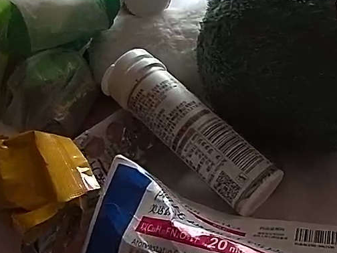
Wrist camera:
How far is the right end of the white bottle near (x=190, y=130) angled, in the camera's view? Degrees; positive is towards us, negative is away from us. 24
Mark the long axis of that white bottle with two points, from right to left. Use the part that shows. (x=266, y=200) and (x=114, y=61)
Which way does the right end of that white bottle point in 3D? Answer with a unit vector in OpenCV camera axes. (0.66, 0.62, -0.43)
